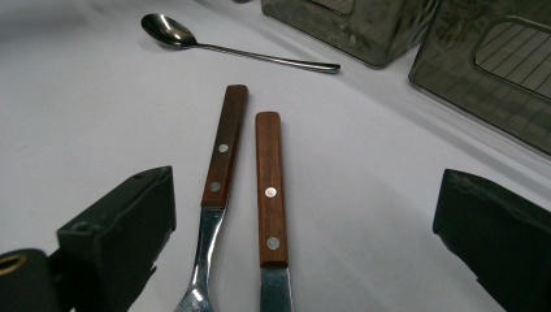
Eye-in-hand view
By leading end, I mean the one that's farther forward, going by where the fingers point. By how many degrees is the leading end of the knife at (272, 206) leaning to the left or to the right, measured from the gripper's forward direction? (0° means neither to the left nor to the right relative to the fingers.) 3 degrees to the left
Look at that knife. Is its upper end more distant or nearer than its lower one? More distant
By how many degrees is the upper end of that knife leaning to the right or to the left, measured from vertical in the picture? 2 degrees to the left
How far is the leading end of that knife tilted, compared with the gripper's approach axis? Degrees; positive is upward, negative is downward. 36
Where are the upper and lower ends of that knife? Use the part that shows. (268, 112) and (276, 311)
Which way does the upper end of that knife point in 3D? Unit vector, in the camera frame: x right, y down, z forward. x=-0.04, y=-0.81, z=0.59
